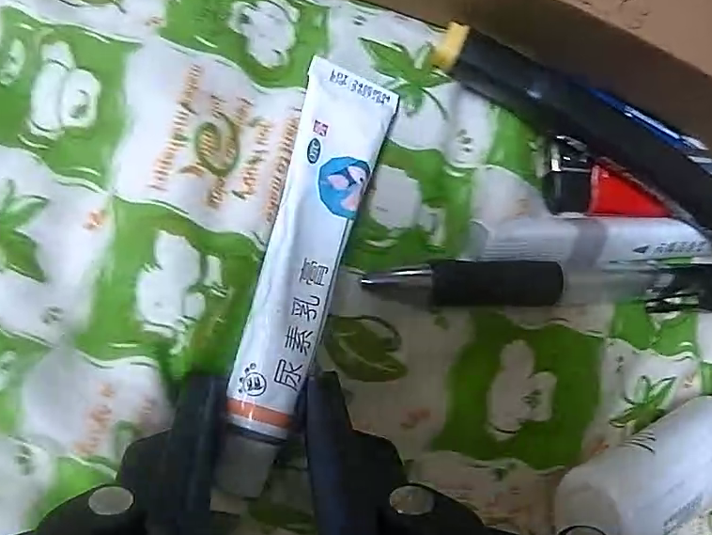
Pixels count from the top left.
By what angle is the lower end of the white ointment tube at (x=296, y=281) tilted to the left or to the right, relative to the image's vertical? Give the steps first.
Ends: lower (x=231, y=493); upper (x=357, y=67)
Result: To the left by 17 deg.
